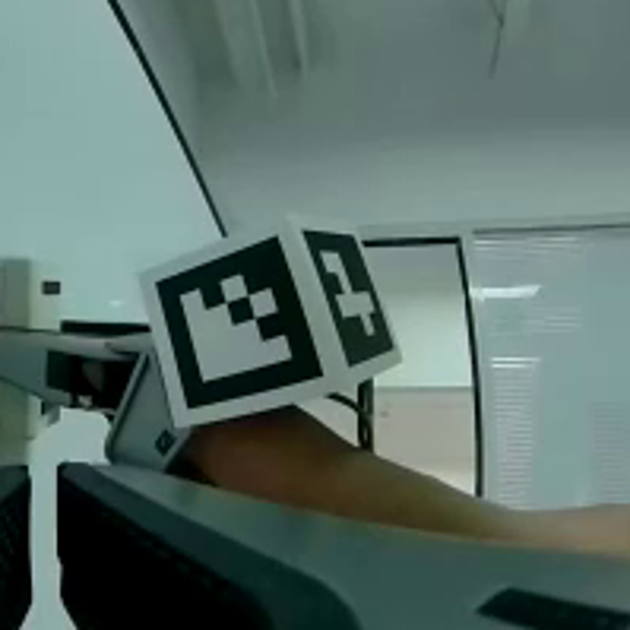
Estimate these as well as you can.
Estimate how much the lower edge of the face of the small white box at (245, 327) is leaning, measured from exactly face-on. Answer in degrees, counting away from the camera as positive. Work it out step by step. Normal (right, down, forward): [-0.08, -0.08, -0.99]
Result: -3
